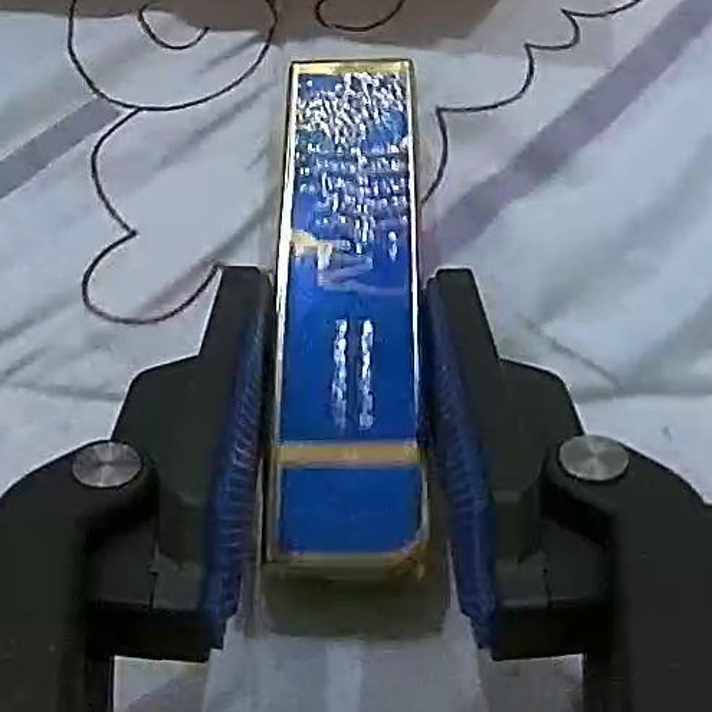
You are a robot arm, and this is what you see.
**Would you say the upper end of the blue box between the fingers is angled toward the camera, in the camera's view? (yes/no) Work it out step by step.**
Ends: upper column 349, row 59; lower column 346, row 577
Axis, lower to upper (right, down, forward): [0.00, -0.92, 0.40]
Result: no

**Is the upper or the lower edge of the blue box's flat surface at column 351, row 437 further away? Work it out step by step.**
Normal (right, down, forward): [0.03, -0.30, -0.95]
Result: the upper edge

